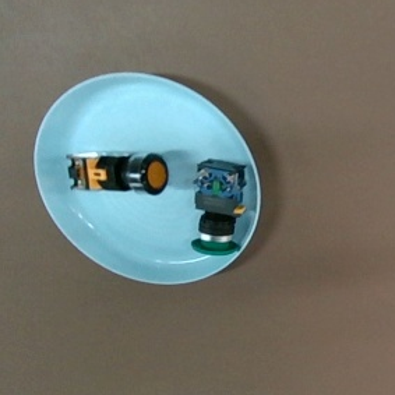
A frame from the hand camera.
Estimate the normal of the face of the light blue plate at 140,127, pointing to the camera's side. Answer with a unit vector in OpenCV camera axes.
x=-0.35, y=0.27, z=-0.90

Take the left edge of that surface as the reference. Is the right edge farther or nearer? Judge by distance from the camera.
nearer

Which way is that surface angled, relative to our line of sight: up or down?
down

